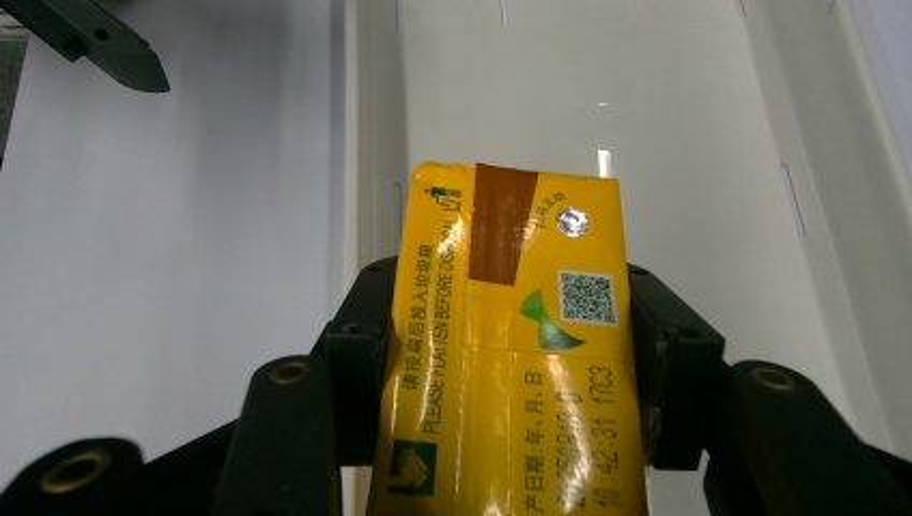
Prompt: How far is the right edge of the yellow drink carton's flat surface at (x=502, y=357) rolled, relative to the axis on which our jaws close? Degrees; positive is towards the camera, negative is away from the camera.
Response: 0

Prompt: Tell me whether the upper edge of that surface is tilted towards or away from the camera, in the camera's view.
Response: away

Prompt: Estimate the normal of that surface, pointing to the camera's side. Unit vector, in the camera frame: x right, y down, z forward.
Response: x=0.01, y=-0.35, z=-0.94

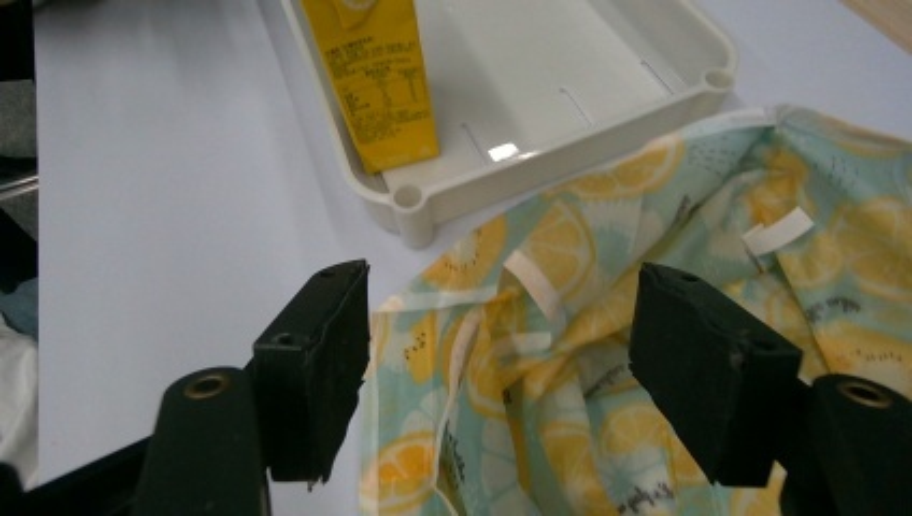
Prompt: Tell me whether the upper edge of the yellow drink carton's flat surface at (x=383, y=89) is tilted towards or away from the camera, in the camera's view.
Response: towards

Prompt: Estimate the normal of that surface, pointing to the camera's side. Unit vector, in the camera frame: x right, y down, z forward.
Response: x=0.28, y=0.82, z=-0.51

